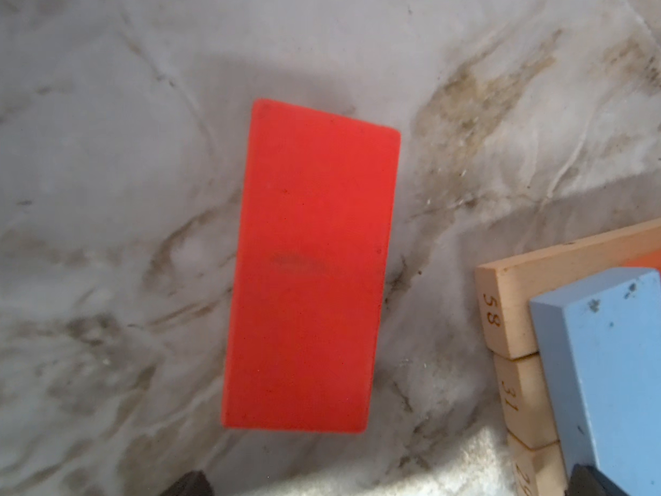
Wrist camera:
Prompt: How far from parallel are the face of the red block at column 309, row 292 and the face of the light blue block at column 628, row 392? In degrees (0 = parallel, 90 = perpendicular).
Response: 2 degrees

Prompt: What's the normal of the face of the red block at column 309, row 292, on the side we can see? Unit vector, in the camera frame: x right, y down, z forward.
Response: (0.05, -0.02, -1.00)

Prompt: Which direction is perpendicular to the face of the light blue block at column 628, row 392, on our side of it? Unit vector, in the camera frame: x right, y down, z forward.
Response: (0.02, -0.01, -1.00)

